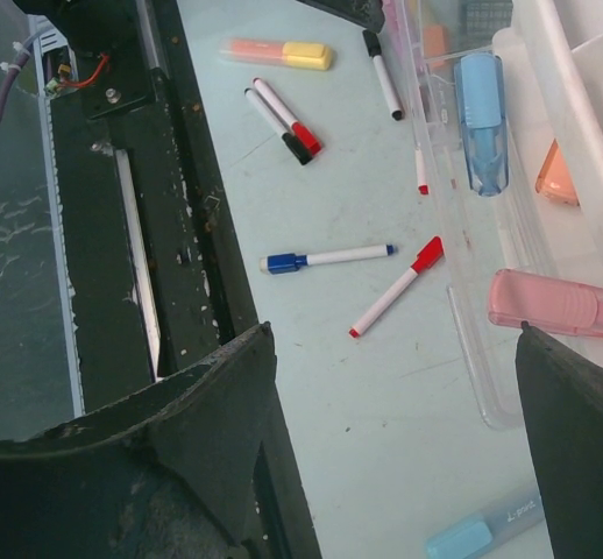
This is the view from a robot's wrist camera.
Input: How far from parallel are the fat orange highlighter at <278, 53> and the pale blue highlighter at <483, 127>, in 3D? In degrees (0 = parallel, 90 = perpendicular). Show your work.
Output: Ends: left <221, 48>; right <332, 58>
Axis, right to left (right, down, forward): x=-0.87, y=-0.21, z=0.44
Other ends: upper <475, 53>; lower <491, 196>
Other axis, lower to upper: x=-0.02, y=-0.98, z=0.22
Result: 71 deg.
